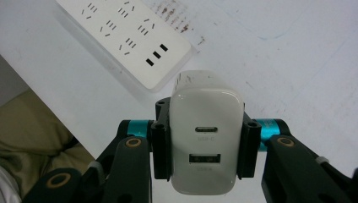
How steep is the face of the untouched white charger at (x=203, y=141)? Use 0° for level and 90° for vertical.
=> 25°.
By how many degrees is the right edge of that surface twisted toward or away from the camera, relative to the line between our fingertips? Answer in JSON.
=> {"direction": "toward", "degrees": 1}
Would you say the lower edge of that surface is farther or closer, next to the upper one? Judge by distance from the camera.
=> Farther.
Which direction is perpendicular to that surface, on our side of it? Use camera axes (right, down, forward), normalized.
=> [-0.01, 0.30, -0.95]
